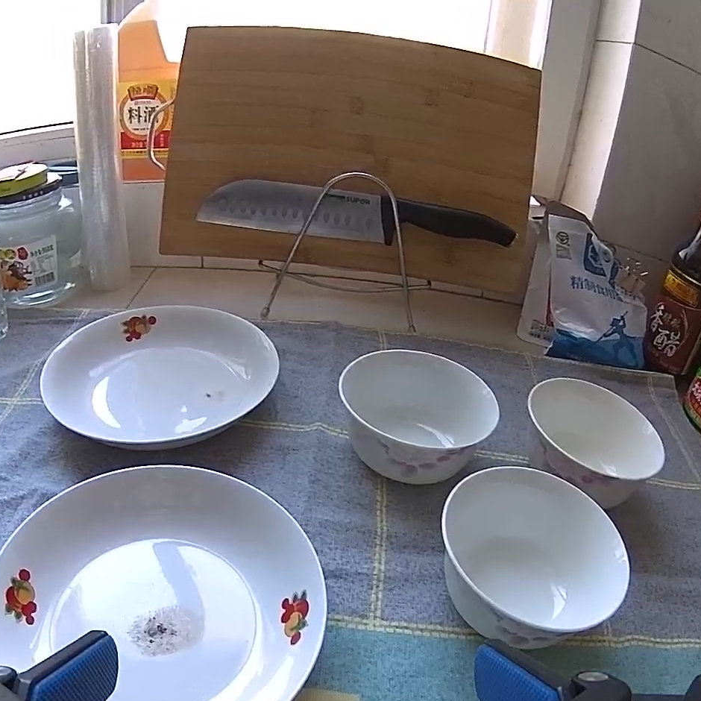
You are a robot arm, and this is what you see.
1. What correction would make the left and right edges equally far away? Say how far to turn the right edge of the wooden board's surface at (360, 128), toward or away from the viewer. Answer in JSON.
{"turn": "toward", "degrees": 3}
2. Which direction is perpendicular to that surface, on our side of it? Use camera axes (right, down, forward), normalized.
[0.03, 0.14, -0.99]
